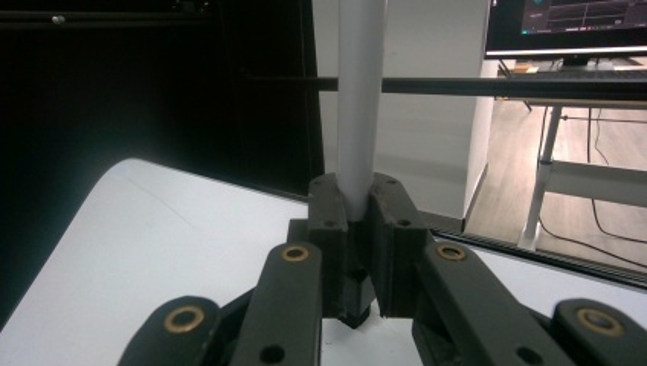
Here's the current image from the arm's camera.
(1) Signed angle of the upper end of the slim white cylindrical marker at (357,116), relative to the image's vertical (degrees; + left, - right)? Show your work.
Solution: Ends: upper (361,0); lower (354,220)
Result: -2
